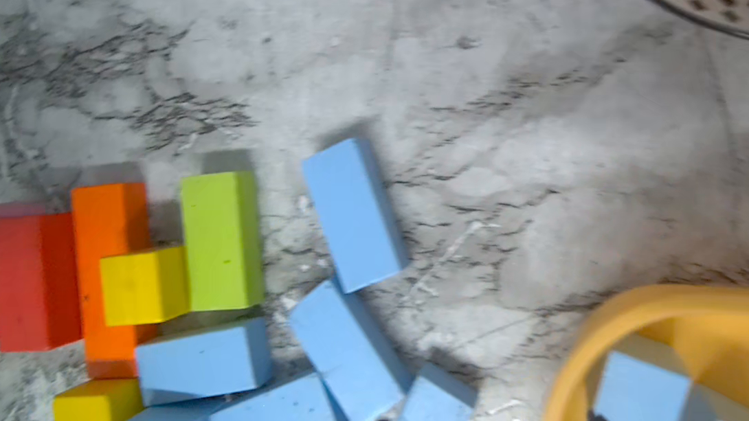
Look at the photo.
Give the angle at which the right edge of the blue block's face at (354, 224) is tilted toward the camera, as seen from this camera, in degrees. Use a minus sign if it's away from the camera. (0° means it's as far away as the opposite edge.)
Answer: 25
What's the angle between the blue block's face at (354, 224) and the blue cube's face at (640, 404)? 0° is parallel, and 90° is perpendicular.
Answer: 1 degree
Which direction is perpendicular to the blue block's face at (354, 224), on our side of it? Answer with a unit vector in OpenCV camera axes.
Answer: (-0.39, 0.07, -0.92)
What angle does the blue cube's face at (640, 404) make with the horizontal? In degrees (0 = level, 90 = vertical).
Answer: 0 degrees
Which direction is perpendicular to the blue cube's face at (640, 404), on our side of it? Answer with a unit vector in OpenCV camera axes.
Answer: (-0.39, 0.06, -0.92)
